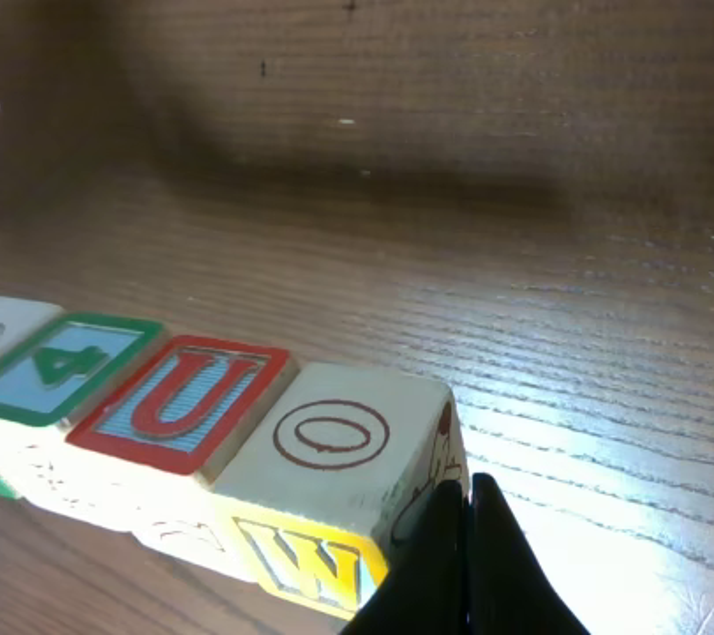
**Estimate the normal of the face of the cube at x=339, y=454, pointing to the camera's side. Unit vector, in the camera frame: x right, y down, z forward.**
(-0.17, -0.81, -0.56)

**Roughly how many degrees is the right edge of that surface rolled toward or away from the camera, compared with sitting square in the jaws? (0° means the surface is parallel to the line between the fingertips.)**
toward by 5°

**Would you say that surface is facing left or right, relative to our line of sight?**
left

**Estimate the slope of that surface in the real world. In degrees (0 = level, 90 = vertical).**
64°

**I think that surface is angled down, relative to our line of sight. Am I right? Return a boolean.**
false

